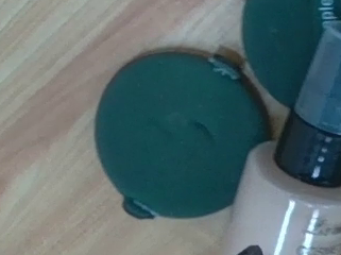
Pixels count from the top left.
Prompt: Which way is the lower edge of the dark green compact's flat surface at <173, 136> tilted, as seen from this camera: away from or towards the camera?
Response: Away

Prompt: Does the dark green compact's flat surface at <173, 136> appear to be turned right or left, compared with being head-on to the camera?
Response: Left

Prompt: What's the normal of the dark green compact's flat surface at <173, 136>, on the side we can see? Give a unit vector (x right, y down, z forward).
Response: [-0.23, 0.26, -0.94]

